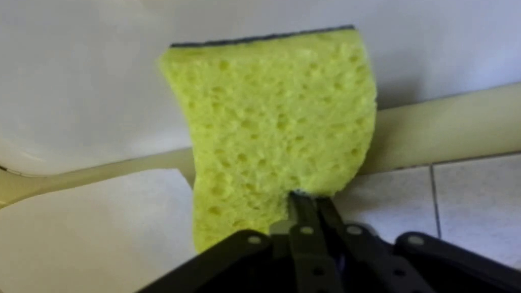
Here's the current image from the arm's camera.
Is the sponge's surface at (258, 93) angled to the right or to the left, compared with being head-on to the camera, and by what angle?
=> right by 2 degrees
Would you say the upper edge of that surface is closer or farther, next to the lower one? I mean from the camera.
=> closer
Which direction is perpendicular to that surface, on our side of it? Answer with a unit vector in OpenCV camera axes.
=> x=0.05, y=0.45, z=-0.89
